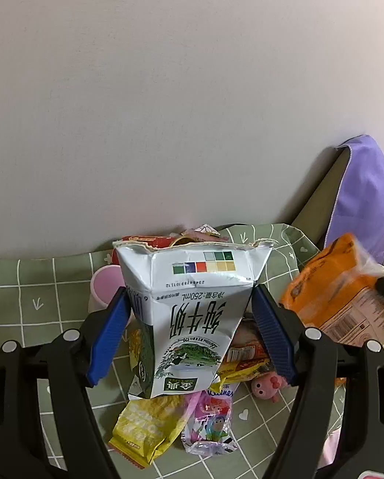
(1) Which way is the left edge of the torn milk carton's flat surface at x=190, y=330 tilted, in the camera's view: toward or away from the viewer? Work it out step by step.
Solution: Normal (right, down, forward): (0.22, 0.44, -0.87)
Result: Toward.
